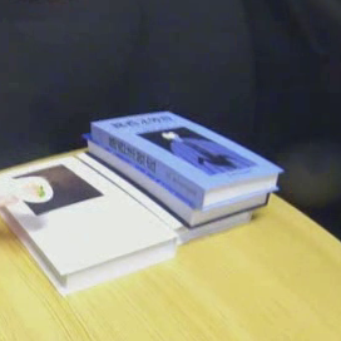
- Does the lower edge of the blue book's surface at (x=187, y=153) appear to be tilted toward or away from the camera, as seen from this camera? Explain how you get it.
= Normal (right, down, forward): x=0.10, y=-0.89, z=-0.45
Result: Toward the camera
